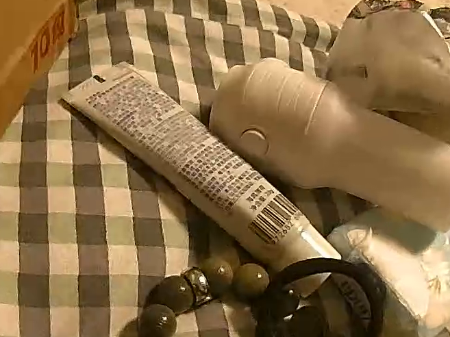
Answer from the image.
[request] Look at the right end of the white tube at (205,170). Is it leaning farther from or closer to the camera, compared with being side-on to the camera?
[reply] Closer
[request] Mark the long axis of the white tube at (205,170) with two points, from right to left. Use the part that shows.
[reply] (323,276) and (81,71)
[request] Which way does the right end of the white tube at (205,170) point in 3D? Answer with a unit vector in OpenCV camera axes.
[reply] [0.72, 0.60, -0.35]
